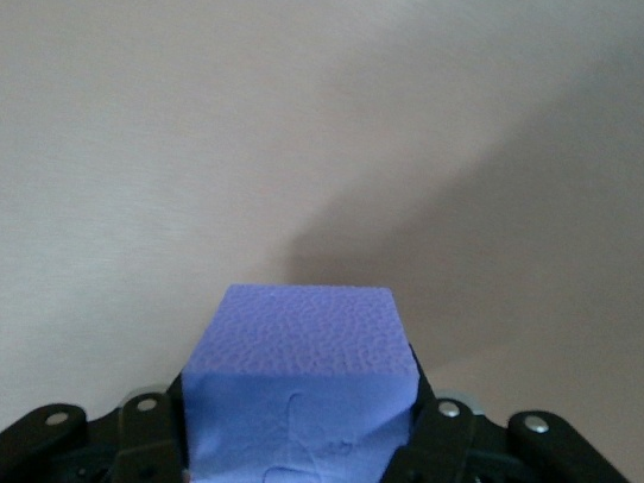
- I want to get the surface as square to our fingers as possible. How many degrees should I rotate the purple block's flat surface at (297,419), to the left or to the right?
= turn it left by 2°
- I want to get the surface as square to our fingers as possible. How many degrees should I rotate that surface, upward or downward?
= turn it up by 3°
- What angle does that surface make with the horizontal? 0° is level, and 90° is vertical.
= 2°
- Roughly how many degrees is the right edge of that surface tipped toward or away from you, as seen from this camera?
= toward by 3°
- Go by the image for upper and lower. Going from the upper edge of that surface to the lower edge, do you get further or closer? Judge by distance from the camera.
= further
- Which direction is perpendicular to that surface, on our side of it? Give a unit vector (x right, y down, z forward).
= [0.00, 0.22, -0.98]
